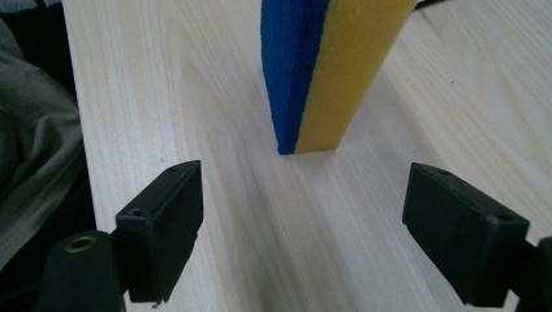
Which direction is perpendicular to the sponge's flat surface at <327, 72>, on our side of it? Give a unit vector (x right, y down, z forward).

[0.12, 0.90, -0.42]

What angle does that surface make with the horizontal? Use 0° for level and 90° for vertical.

87°

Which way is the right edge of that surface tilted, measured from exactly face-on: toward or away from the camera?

away from the camera

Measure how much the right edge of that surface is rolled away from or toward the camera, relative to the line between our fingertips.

away from the camera by 7°

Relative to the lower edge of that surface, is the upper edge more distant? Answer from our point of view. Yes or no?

no

